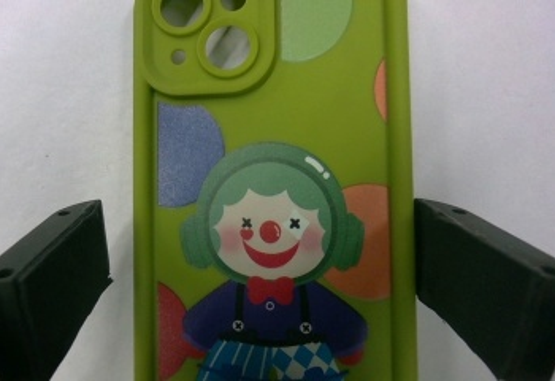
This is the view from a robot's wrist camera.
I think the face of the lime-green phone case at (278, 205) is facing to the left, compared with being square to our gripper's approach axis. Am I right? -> Yes
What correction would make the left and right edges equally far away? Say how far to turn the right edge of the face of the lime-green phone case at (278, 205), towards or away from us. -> 0 degrees
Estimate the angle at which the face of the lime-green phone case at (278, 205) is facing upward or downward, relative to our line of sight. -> Up by 2 degrees
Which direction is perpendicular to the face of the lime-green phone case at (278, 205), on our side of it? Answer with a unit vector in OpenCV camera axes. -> [-0.01, -0.08, -1.00]
